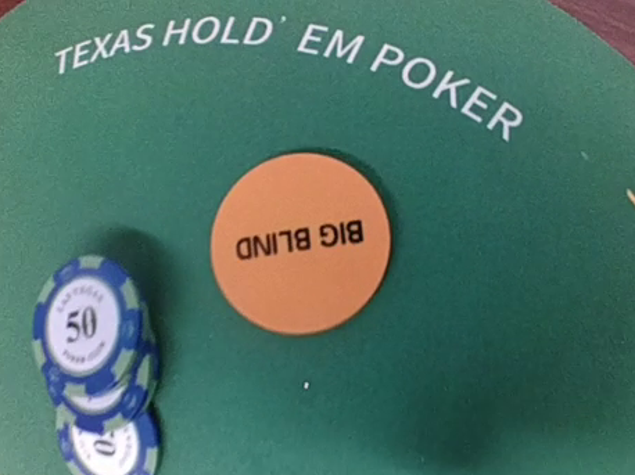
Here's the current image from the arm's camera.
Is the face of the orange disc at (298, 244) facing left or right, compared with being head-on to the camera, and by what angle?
Left by 11°.
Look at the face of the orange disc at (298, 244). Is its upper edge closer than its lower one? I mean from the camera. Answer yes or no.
No.
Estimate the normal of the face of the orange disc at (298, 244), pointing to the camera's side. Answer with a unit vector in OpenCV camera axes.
x=-0.15, y=-0.17, z=-0.97
